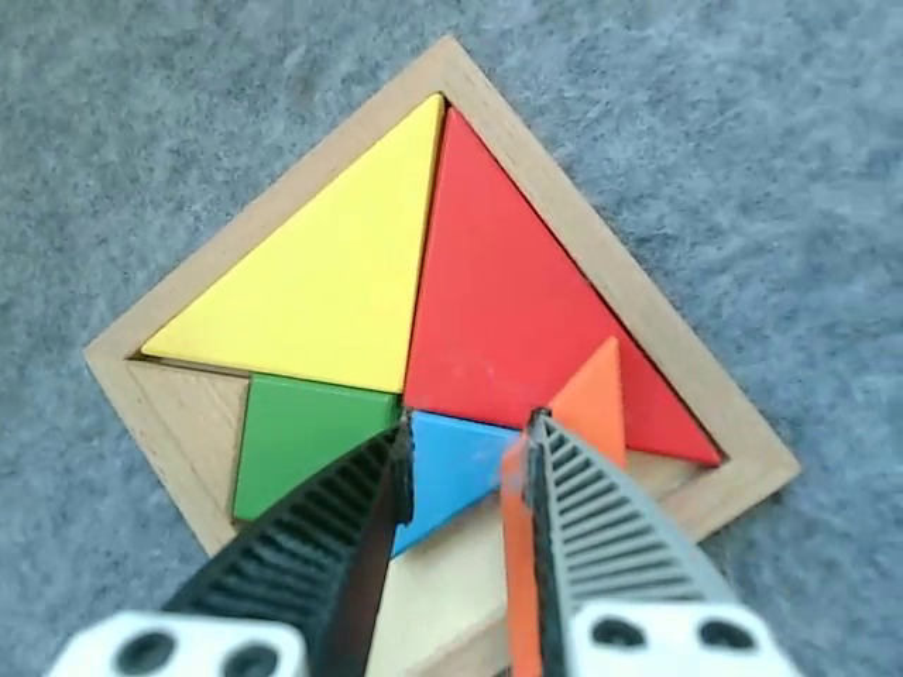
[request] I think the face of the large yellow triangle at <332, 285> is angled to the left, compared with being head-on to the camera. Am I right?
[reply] Yes.
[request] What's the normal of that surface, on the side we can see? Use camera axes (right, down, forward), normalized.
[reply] x=-0.21, y=0.01, z=-0.98
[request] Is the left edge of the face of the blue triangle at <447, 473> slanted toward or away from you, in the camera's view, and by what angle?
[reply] Away from me by 11 deg.
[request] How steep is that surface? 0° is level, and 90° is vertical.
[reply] 2 deg.
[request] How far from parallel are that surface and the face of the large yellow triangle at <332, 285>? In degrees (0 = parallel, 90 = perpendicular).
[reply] 2 deg.
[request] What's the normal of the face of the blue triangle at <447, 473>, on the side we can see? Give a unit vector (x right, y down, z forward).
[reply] x=-0.18, y=0.02, z=-0.98
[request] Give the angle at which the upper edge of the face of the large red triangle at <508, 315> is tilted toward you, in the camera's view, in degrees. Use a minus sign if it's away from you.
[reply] -2
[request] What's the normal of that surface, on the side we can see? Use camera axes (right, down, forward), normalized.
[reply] x=-0.21, y=0.00, z=-0.98
